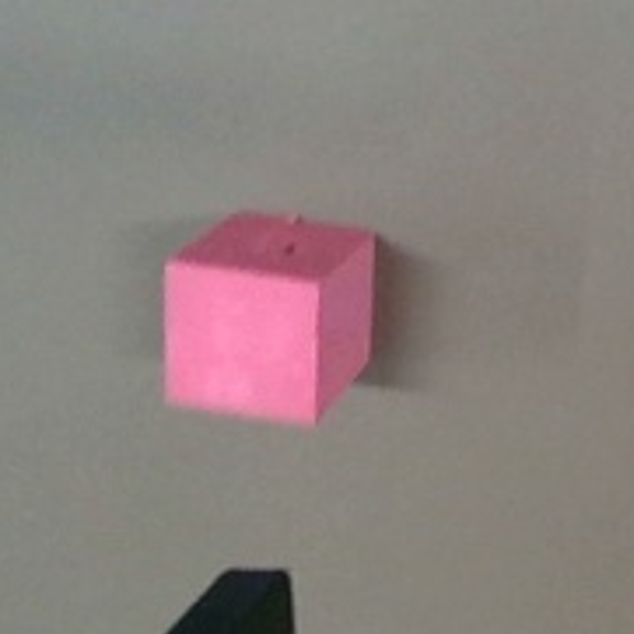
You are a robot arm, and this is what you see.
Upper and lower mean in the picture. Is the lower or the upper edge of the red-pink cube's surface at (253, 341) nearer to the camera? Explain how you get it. Normal (right, down, forward): x=-0.37, y=0.37, z=-0.85
Result: upper
